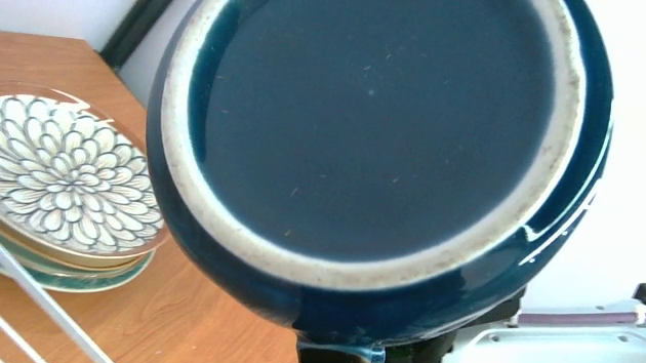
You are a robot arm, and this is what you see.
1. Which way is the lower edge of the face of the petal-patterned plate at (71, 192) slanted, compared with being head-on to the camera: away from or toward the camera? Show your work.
Normal (right, down, forward): (0.75, -0.57, -0.34)
Result: toward
